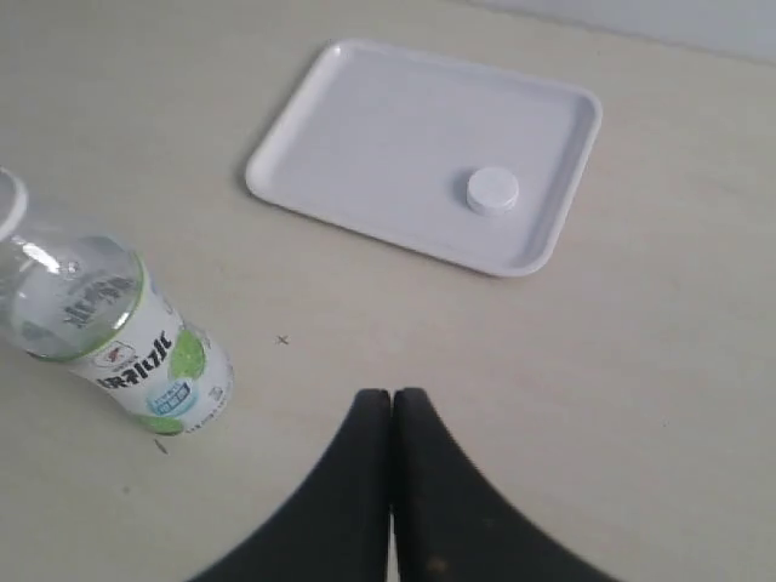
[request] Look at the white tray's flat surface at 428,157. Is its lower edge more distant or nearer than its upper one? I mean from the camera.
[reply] nearer
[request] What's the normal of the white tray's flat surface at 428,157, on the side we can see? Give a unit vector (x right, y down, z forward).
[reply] (-0.10, -0.45, -0.89)
